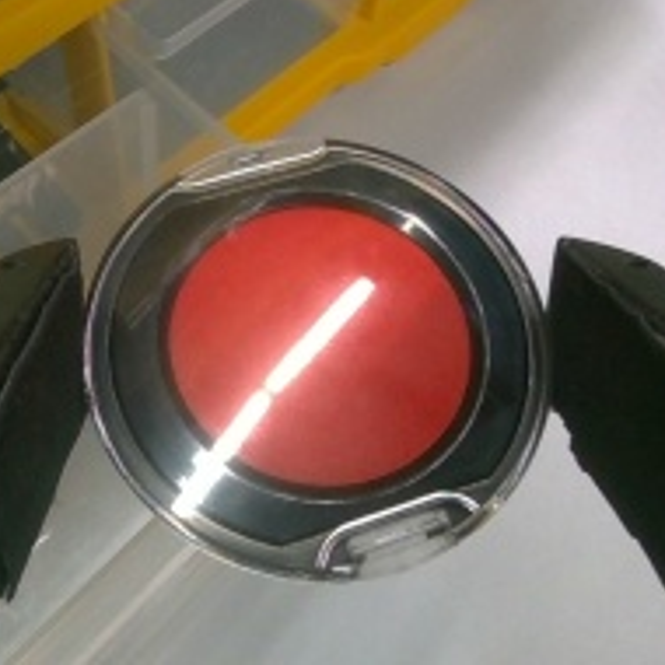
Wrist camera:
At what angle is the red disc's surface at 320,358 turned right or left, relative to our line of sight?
Right by 7°
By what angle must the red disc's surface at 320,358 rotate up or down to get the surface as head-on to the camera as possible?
Turn it down by 18°
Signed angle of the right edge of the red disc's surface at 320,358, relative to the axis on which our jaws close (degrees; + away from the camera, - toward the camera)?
1
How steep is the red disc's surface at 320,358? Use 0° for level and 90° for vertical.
4°
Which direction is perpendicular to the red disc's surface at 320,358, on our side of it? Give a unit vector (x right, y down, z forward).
x=0.13, y=-0.33, z=-0.93
